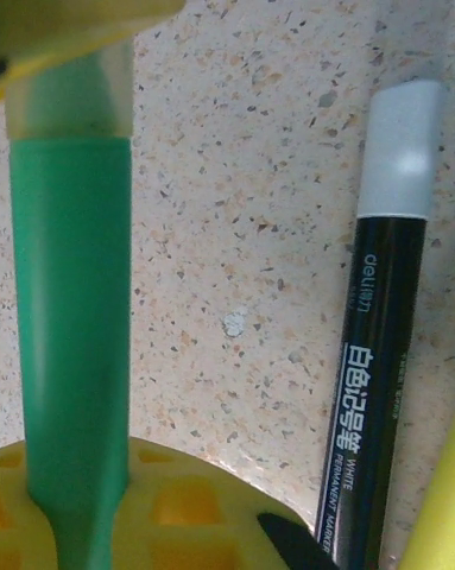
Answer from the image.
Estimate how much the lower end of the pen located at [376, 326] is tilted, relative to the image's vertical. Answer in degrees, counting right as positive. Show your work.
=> Ends: lower [342, 569]; upper [411, 81]
Result: -8
